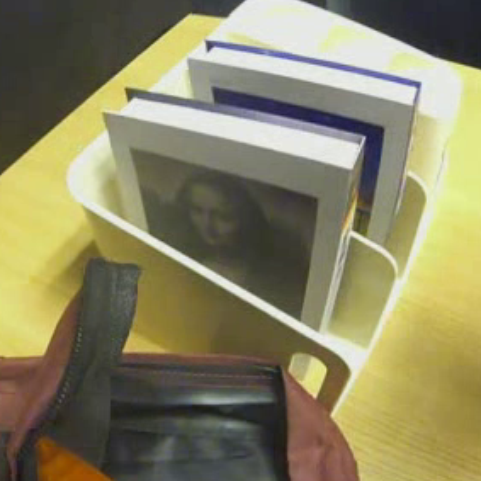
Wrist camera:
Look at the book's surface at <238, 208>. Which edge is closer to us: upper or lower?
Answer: Upper.
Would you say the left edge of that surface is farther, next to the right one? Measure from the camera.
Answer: Yes.
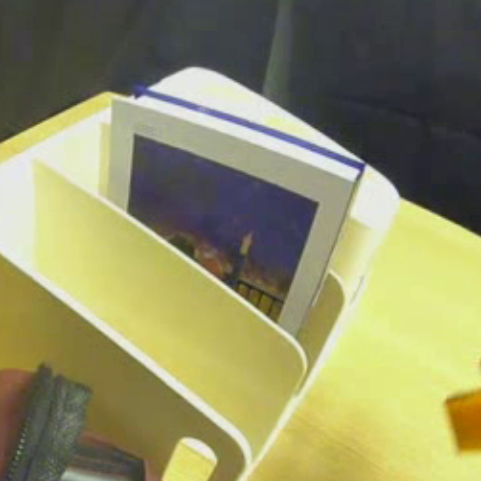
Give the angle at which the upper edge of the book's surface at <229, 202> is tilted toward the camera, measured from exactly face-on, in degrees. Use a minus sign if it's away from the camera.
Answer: 25
